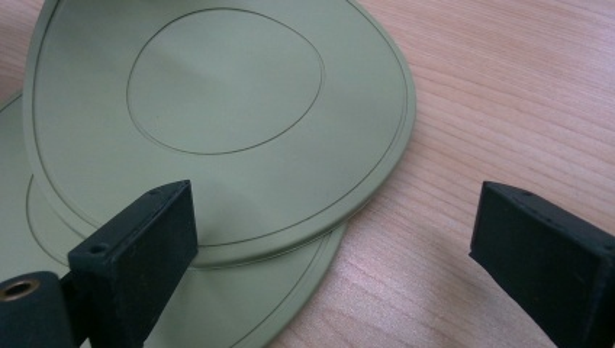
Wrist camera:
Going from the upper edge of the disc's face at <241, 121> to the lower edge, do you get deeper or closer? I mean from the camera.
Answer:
Closer
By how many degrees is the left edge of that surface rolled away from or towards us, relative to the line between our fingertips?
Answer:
Away by 1 deg
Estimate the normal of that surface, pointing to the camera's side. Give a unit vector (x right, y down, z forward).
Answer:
(0.00, -0.49, -0.87)
